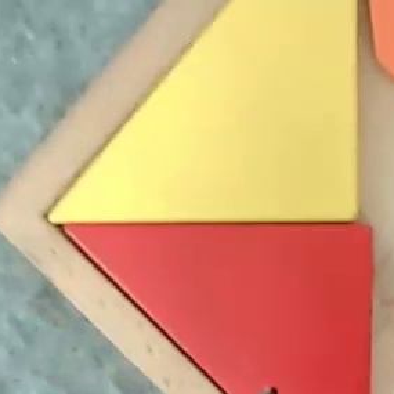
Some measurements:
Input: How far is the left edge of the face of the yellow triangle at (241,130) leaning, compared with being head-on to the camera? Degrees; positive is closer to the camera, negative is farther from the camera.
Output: -12
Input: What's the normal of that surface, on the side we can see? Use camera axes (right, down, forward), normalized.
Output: (-0.27, 0.03, -0.96)
